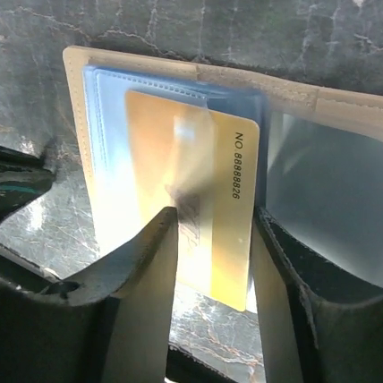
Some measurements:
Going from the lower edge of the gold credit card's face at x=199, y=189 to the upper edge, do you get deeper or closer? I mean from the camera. closer
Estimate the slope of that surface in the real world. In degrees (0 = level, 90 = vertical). 2°
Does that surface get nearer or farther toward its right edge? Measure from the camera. nearer
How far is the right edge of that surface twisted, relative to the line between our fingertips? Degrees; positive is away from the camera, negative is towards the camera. -26
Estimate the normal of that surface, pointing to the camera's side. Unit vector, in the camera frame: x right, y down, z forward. [-0.49, 0.49, -0.72]
